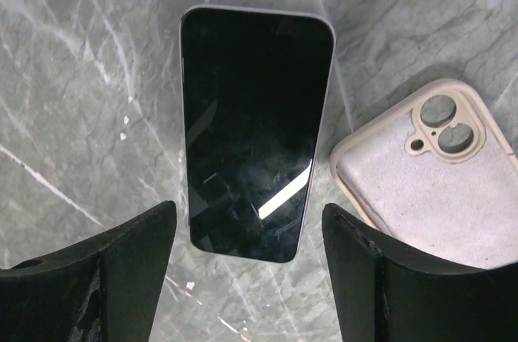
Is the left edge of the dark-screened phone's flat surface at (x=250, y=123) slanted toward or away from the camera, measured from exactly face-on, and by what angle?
Away by 8 deg.
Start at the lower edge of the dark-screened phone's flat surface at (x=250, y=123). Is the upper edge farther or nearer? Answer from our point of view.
Nearer.
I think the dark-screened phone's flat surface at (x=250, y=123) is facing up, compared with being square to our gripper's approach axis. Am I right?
Yes.
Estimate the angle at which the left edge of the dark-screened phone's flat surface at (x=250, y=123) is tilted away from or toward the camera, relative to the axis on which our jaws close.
Away by 5 deg.
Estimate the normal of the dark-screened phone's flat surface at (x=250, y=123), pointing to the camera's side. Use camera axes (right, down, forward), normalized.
[-0.10, 0.50, -0.86]
